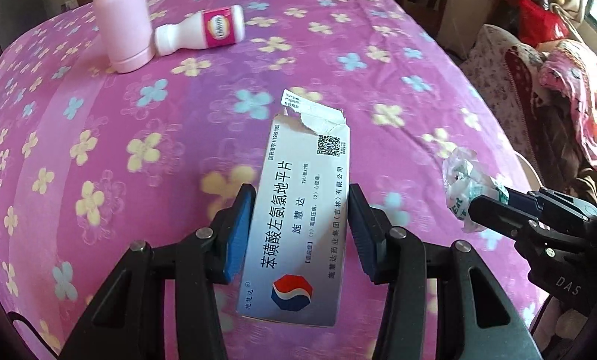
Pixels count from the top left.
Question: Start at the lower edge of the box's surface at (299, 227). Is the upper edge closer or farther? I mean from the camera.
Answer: farther

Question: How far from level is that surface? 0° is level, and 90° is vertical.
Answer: 7 degrees

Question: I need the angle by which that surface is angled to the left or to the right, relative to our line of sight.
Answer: to the right by 2 degrees

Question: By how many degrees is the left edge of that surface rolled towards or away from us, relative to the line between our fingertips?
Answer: 0 degrees

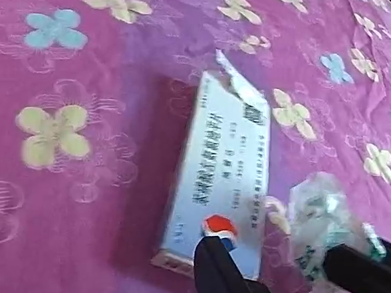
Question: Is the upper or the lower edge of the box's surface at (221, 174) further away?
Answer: the upper edge

